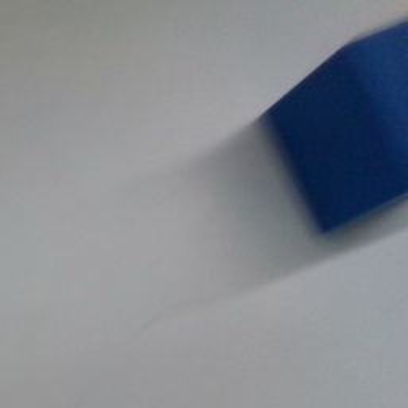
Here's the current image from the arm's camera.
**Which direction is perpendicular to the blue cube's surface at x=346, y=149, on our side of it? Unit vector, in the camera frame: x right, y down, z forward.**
[-0.69, 0.20, -0.69]

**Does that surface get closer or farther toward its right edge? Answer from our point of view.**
closer

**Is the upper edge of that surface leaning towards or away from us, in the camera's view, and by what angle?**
11 degrees towards us

